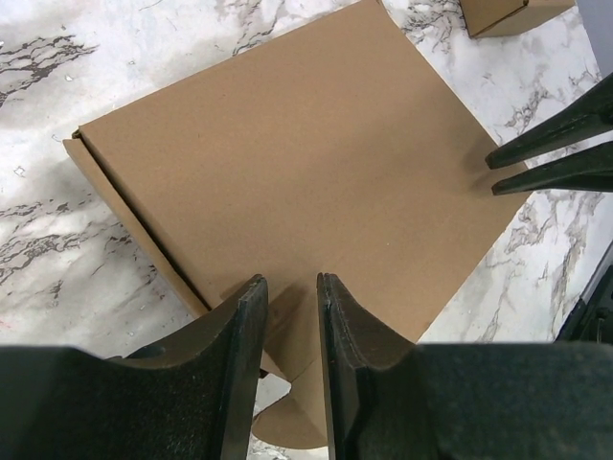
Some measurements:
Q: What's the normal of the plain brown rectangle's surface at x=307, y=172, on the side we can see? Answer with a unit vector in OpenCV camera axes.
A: x=0.35, y=-0.31, z=-0.89
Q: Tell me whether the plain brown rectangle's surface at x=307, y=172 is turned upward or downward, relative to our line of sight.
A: up
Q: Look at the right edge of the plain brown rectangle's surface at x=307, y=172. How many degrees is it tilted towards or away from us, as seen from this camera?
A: away by 23 deg
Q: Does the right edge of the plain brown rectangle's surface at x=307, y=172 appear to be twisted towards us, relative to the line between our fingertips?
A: nope
